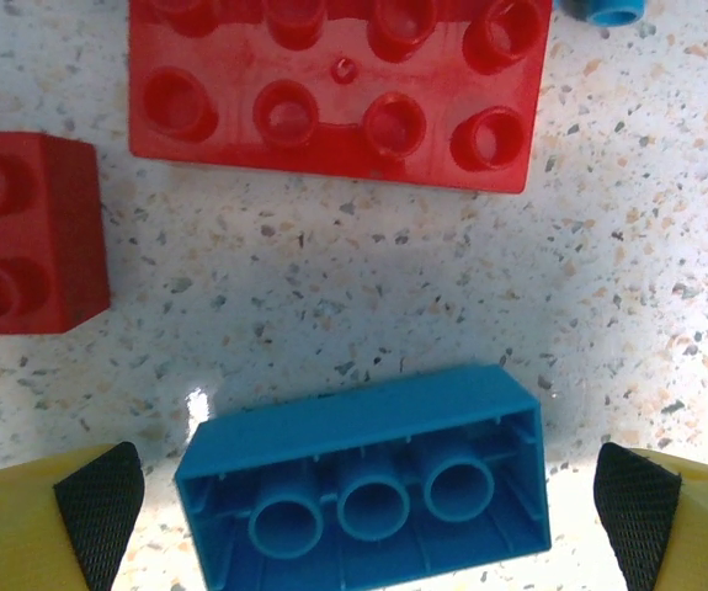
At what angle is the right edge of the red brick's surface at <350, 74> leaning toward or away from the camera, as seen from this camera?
Away from the camera by 4°.
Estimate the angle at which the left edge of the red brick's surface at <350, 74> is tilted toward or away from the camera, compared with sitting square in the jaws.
Toward the camera by 7°.
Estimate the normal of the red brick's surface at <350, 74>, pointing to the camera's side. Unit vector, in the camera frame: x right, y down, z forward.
(0.08, 0.18, -0.98)
